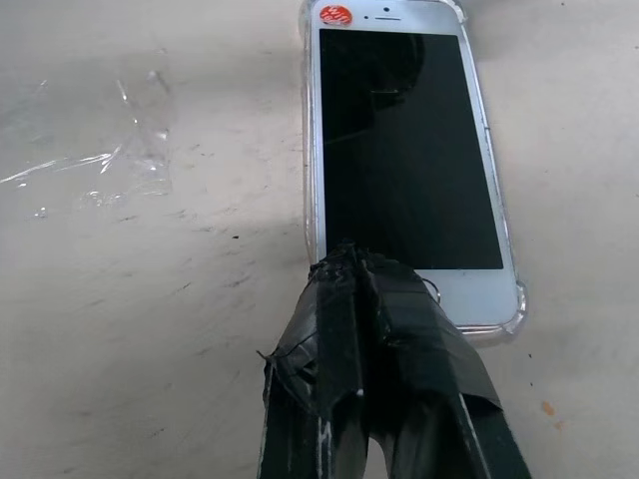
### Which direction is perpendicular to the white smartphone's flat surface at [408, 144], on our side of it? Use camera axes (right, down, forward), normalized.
(0.07, -0.30, -0.95)

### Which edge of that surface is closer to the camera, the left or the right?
The left edge

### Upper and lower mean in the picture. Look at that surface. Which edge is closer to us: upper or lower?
The lower edge

